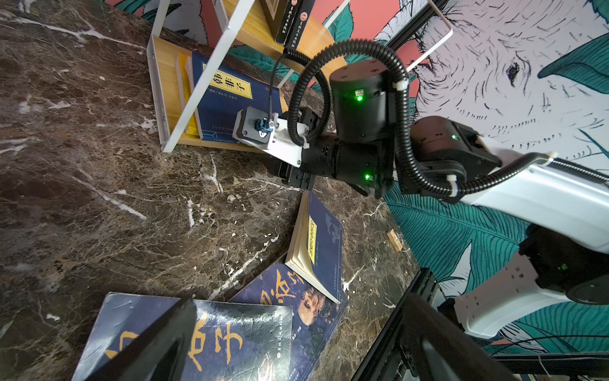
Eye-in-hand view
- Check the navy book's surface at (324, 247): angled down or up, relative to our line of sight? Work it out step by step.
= Normal (right, down, forward): [0.76, -0.46, -0.47]
Result: Up.
